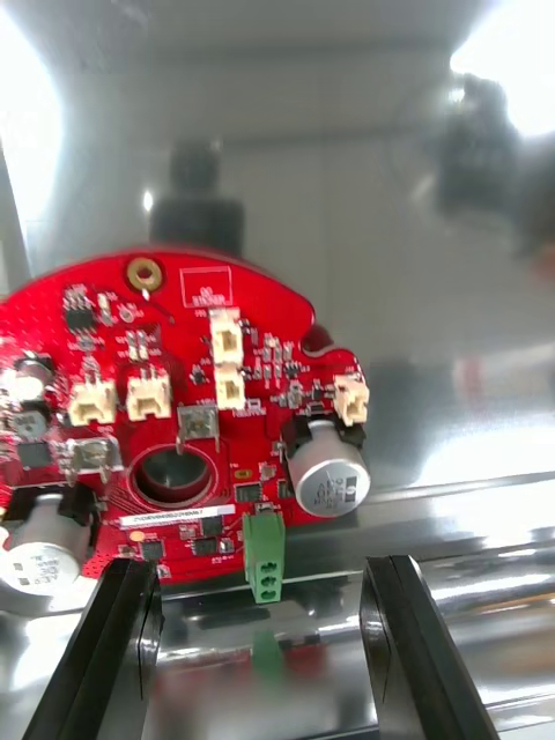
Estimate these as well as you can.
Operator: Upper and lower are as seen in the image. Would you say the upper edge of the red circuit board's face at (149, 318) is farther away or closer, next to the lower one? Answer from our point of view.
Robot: closer
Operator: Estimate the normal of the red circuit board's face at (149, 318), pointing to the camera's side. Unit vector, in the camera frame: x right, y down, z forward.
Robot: [0.18, 0.47, -0.86]
